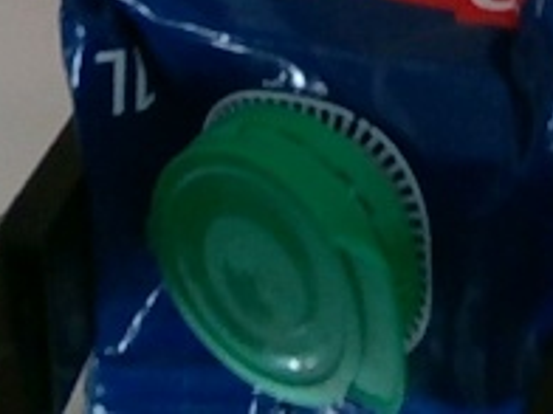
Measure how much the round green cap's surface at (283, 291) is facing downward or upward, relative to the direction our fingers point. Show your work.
Normal (right, down, forward): x=-0.33, y=0.69, z=-0.65
Fingers: x=0.10, y=-0.49, z=0.86
Result: 16 degrees down.

